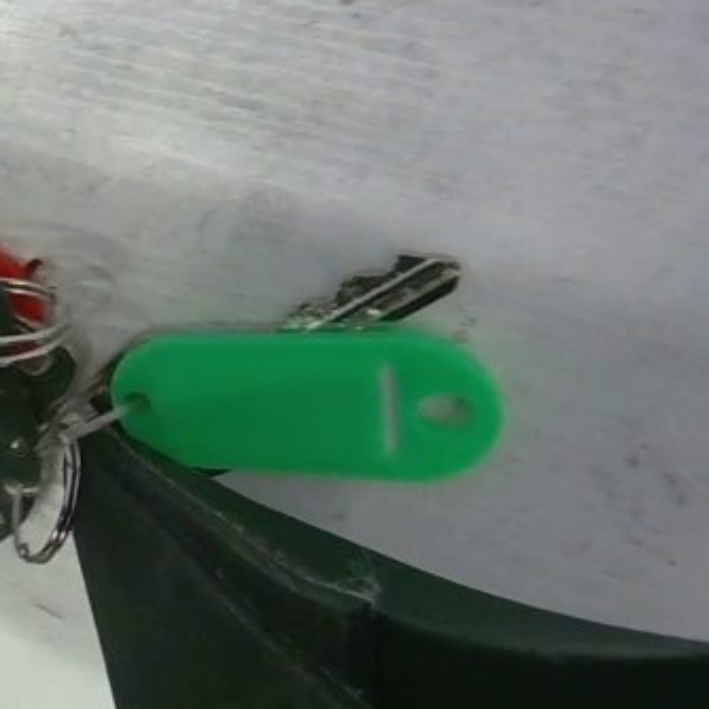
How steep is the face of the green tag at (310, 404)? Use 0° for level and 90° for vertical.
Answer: 3 degrees
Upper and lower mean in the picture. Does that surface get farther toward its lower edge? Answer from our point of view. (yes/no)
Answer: yes
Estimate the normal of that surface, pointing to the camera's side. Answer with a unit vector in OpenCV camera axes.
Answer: (-0.07, 0.47, -0.88)
